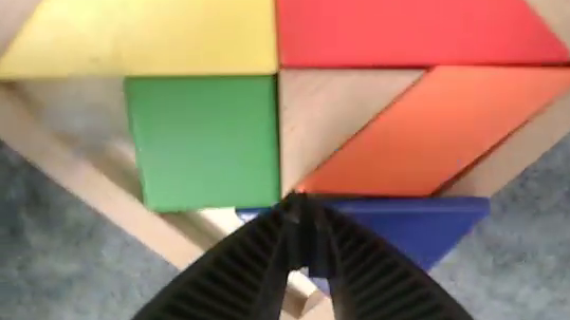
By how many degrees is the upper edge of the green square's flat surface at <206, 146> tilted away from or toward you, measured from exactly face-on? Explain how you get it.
Normal (right, down, forward): x=-0.11, y=0.39, z=-0.91
Result: 22 degrees toward me
